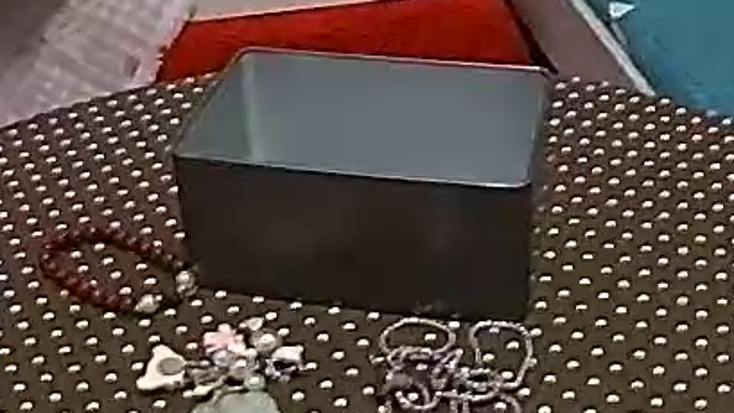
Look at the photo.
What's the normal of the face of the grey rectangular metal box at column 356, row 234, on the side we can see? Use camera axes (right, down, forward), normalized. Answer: (-0.22, 0.57, -0.79)
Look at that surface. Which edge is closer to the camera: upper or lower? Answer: the upper edge
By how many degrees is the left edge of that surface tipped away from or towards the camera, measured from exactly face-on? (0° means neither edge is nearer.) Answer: 17 deg away from the camera
